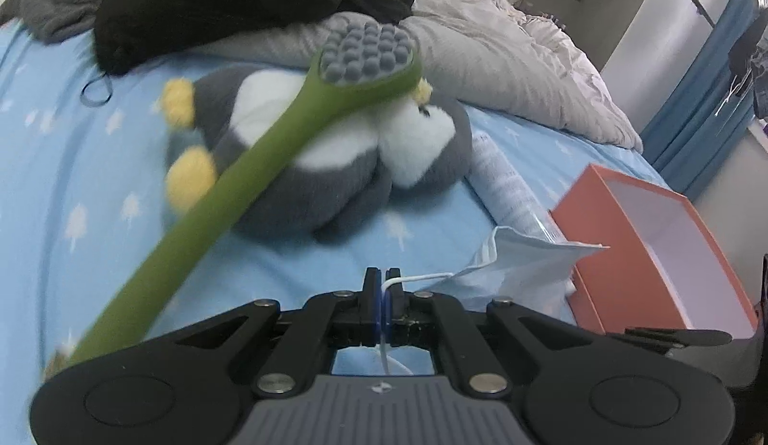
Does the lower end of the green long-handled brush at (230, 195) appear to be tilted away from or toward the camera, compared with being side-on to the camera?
Toward

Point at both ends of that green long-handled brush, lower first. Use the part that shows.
(86, 378) and (404, 30)

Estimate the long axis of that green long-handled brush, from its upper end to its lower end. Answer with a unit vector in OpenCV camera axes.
[-0.51, 0.74, -0.44]

